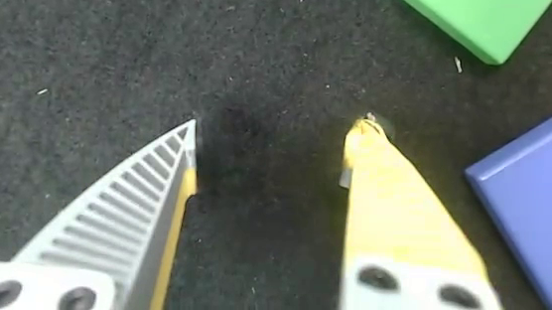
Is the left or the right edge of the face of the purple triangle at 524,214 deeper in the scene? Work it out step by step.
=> Normal (right, down, forward): (0.22, 0.12, -0.97)
Result: the right edge
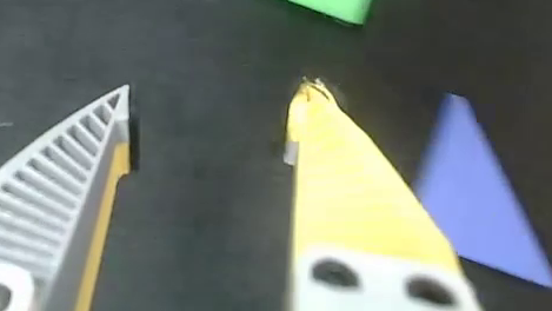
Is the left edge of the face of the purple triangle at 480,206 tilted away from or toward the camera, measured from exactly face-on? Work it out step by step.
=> Normal (right, down, forward): (0.17, 0.20, -0.96)
Result: toward the camera
